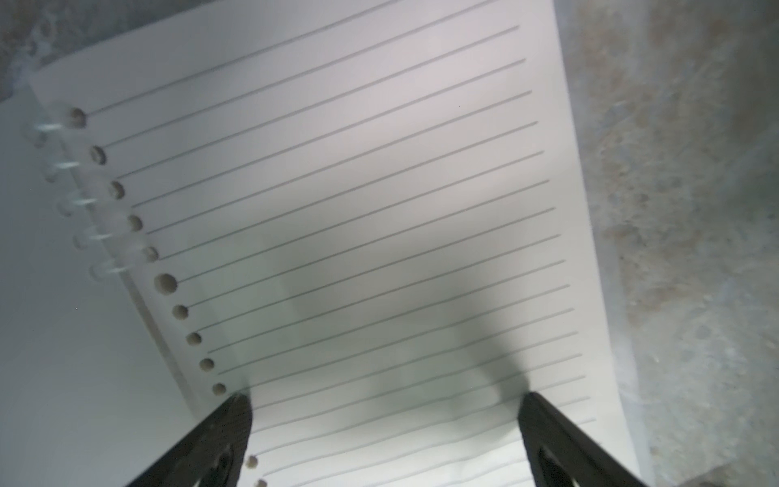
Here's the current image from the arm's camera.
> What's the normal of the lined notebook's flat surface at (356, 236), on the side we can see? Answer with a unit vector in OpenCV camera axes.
x=-0.02, y=0.21, z=-0.98
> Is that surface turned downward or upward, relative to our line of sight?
Down.
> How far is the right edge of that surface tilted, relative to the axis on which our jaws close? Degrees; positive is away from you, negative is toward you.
-2
